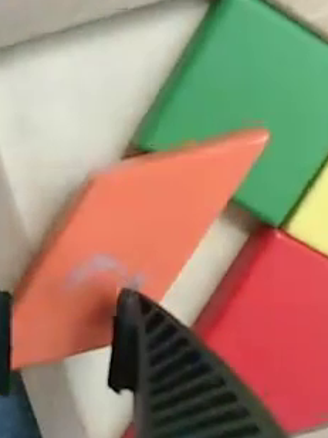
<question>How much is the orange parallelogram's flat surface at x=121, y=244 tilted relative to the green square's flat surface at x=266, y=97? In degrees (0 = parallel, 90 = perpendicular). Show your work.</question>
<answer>Normal (right, down, forward): (0.20, 0.34, -0.92)
Other normal: (0.20, 0.27, -0.94)
Result: 4 deg</answer>
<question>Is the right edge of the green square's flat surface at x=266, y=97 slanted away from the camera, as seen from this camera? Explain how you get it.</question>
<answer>Normal (right, down, forward): (0.20, 0.27, -0.94)
Result: yes</answer>
